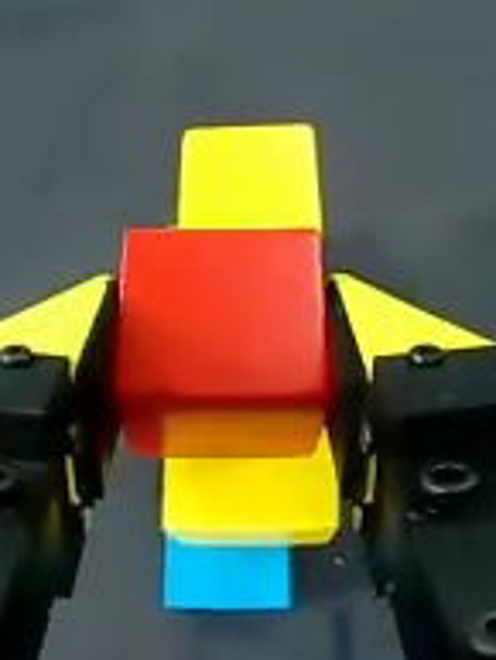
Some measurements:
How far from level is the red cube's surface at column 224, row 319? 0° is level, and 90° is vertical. 6°
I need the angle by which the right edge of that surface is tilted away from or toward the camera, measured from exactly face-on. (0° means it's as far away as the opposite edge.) toward by 3°
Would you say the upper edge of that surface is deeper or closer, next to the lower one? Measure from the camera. deeper
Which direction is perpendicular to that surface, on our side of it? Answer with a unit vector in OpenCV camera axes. (-0.02, -0.48, -0.88)
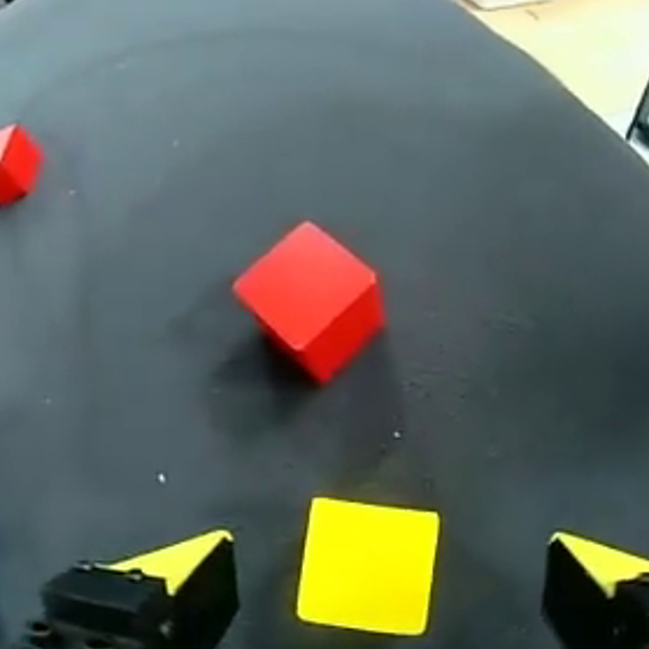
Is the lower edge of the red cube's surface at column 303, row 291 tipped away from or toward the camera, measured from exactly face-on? toward
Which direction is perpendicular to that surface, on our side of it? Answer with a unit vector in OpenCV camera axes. (-0.18, -0.39, -0.90)
